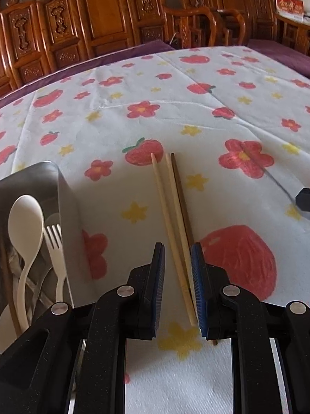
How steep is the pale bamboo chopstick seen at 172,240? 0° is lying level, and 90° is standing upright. 0 degrees
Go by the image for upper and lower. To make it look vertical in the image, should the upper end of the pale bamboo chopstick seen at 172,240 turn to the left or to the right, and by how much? Turn it right by 14 degrees
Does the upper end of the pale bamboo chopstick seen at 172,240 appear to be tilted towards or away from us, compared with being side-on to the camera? Away
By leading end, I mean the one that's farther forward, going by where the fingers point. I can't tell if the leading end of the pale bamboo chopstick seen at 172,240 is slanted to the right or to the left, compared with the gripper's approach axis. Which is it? Left
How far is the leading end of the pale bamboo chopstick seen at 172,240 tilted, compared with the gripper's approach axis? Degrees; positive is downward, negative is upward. -37
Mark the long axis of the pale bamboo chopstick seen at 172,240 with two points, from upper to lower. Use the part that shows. 152,153 and 194,326
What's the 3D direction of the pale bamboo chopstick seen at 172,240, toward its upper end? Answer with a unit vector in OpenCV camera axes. [-0.16, -0.81, 0.57]
